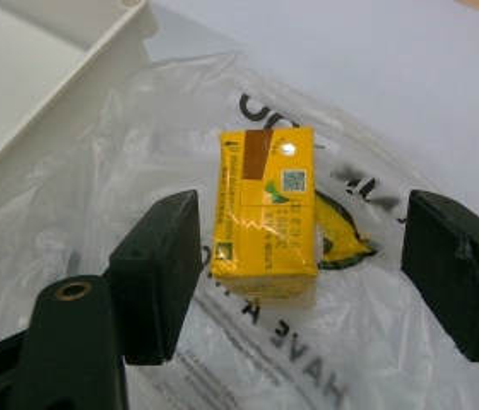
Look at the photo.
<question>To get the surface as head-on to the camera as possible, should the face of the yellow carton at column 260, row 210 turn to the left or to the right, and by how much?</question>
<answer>turn it right by 7°</answer>
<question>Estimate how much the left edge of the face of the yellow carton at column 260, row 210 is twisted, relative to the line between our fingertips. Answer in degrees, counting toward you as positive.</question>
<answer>-4</answer>
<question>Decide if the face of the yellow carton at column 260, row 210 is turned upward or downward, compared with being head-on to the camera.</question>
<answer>up</answer>
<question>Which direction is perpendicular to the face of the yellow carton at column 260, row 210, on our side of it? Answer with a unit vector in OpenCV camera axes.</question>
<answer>x=-0.17, y=-0.35, z=-0.92</answer>
